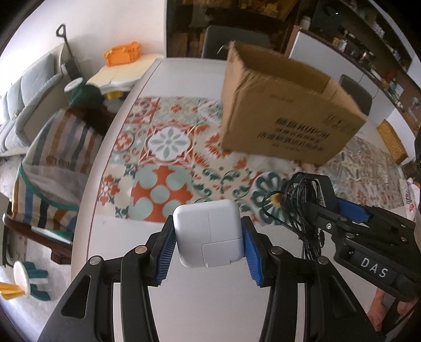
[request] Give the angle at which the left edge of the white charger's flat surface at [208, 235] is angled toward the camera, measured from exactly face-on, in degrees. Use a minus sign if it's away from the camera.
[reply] 1
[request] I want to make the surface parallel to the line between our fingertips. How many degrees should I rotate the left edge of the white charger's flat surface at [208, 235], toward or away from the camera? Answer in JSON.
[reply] {"turn": "none", "degrees": 0}
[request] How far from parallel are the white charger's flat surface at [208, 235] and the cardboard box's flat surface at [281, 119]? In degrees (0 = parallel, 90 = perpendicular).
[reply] 73°
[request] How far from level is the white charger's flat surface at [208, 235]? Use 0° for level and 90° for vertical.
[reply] 19°
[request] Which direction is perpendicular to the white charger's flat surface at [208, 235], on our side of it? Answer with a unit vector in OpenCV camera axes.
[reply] (0.03, -0.21, -0.98)
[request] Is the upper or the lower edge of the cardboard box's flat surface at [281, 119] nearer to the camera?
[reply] The upper edge
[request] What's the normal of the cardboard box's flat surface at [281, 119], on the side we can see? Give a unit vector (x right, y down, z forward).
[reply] (-0.05, 0.87, -0.50)
